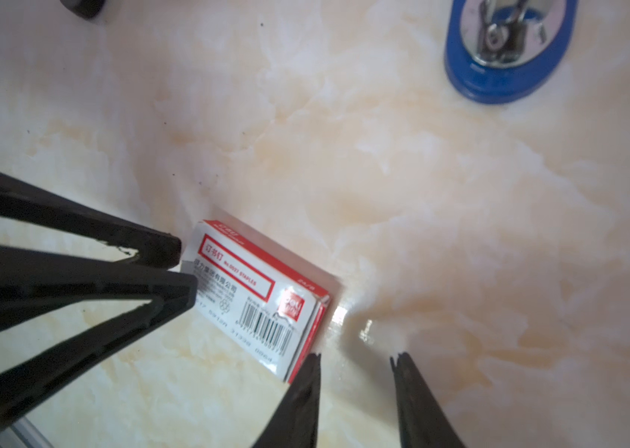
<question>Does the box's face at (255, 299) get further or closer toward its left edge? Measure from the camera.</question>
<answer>further</answer>
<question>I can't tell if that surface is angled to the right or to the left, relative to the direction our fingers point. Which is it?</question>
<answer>left</answer>
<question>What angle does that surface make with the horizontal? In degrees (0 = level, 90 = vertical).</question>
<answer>3 degrees</answer>
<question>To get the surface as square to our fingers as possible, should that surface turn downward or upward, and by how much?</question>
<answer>turn it 27 degrees down</answer>
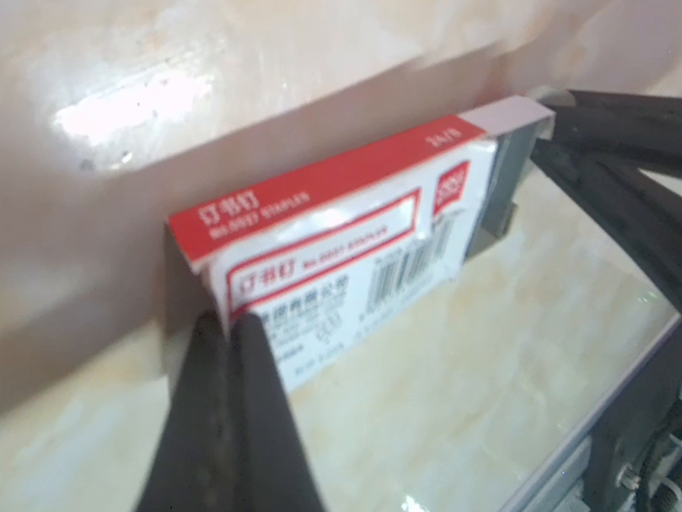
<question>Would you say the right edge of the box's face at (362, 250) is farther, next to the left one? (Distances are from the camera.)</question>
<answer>yes</answer>
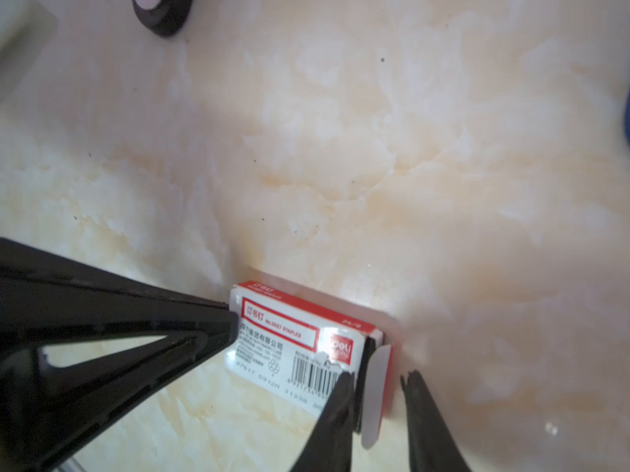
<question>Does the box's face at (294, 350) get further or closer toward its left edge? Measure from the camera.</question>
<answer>further</answer>
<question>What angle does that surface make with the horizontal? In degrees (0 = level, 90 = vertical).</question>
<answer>4 degrees</answer>
